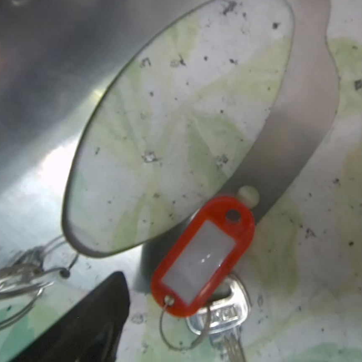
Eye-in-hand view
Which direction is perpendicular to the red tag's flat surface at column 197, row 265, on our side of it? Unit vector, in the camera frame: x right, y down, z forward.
(-0.29, 0.26, -0.92)
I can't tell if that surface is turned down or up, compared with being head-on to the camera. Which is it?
Down.
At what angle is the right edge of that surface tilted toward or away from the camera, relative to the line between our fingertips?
Toward by 1°.
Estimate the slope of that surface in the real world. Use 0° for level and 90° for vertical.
2°.
